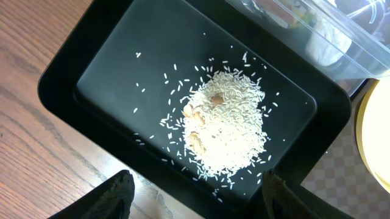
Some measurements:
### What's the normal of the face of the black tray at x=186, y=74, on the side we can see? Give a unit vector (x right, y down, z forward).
(0.00, 0.06, -1.00)

